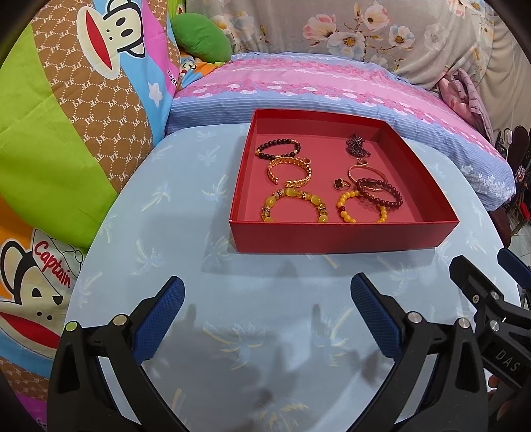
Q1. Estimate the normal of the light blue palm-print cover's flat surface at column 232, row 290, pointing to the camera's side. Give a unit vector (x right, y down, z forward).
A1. [-0.02, -0.63, -0.77]

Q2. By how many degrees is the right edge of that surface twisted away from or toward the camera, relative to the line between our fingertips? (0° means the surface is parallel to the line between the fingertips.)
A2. Toward the camera by 2 deg

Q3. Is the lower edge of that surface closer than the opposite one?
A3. Yes

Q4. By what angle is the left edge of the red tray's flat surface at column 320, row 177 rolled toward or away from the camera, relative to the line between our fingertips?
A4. Away from the camera by 2 deg

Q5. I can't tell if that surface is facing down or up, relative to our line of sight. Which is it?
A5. Up

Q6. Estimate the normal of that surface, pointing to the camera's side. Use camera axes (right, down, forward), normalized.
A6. [-0.02, -0.64, -0.77]

